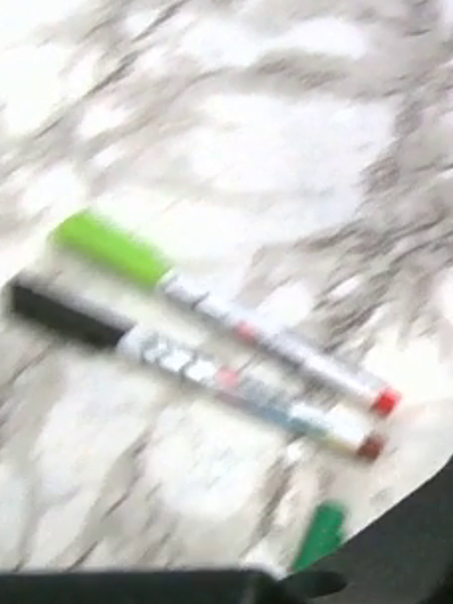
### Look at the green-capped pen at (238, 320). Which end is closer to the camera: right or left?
right

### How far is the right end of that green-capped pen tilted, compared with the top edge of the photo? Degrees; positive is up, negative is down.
-29

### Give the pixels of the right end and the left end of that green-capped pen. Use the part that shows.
(394, 407) and (61, 221)

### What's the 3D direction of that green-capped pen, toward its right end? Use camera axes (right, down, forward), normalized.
x=0.84, y=0.51, z=-0.19

